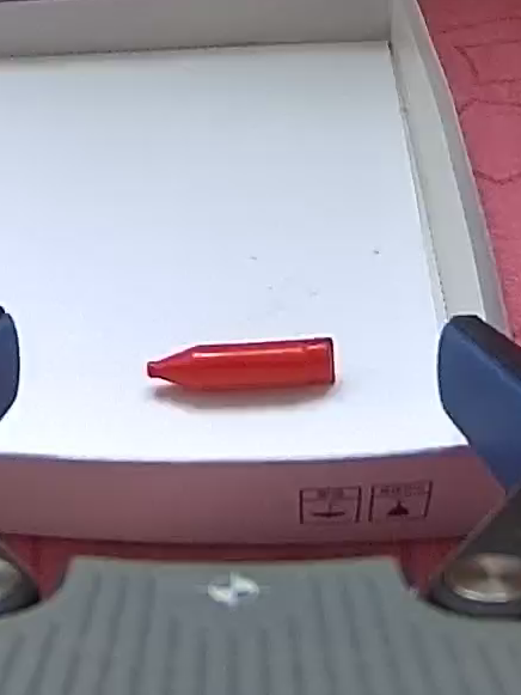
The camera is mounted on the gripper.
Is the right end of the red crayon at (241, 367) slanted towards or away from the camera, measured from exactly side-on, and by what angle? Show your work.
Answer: Ends: right (335, 362); left (147, 371)
Axis, left to right (right, down, forward): (1.00, -0.05, 0.01)
Result: towards the camera by 1°
